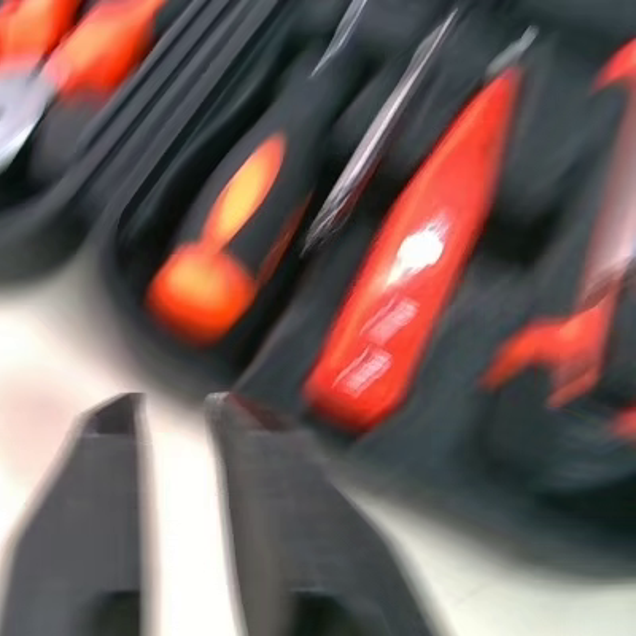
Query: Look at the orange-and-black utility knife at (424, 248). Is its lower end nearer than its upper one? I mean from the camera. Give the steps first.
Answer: Ends: lower (337, 424); upper (532, 30)
Axis, upper to lower (right, down, forward): x=-0.39, y=0.75, z=-0.54
Result: Yes.
